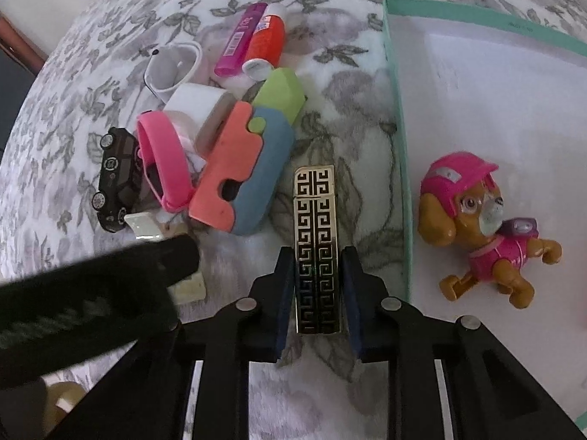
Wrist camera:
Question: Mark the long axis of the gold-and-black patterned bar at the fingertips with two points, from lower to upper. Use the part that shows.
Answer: [318, 334] and [314, 165]

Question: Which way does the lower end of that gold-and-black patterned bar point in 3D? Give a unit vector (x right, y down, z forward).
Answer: x=0.00, y=0.98, z=-0.19

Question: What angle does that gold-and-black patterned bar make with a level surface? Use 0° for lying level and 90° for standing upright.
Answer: 2 degrees

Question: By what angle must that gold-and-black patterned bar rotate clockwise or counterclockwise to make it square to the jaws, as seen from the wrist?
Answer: Turn it CW by 2 degrees

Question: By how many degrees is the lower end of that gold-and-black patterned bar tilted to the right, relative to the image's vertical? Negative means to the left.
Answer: 1

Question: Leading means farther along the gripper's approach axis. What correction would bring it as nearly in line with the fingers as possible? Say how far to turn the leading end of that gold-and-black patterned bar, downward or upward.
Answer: Turn it down by 57 degrees

